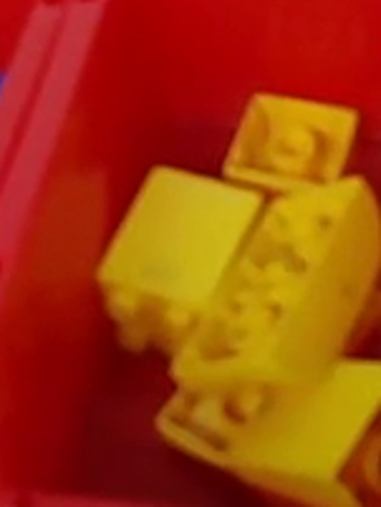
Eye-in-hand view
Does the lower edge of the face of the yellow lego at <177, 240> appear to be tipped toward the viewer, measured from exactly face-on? yes
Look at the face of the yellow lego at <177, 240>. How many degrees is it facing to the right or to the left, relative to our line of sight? left by 10 degrees
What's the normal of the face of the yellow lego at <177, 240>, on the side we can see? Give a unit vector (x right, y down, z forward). (-0.13, -0.56, -0.82)
